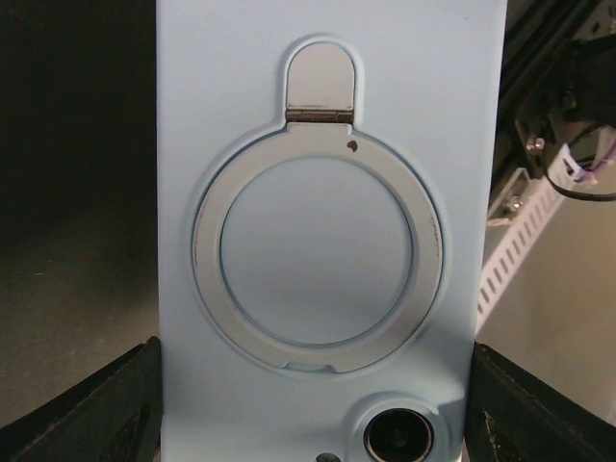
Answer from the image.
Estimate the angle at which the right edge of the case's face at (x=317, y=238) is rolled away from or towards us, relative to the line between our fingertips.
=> 1 degree towards us.
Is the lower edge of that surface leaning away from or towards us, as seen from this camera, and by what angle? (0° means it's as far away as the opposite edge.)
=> 6 degrees away from us.
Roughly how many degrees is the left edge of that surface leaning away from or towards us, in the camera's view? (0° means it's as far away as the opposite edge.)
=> 1 degree away from us.
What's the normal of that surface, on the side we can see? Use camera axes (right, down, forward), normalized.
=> (-0.04, 0.09, -1.00)
